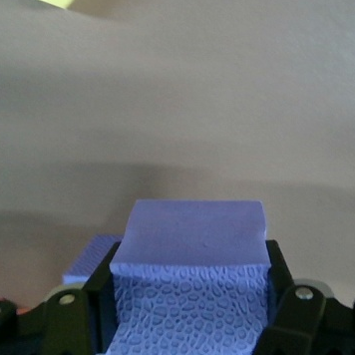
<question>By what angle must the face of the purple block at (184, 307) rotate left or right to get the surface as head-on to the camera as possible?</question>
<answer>turn it right by 5°</answer>
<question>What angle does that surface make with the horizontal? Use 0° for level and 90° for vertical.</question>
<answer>1°</answer>
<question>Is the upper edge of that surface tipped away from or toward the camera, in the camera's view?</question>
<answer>toward</answer>
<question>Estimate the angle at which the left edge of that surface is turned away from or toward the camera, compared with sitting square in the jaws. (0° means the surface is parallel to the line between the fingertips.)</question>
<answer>0°</answer>
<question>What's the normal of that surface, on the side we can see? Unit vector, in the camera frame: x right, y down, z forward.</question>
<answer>(-0.10, 0.25, -0.96)</answer>
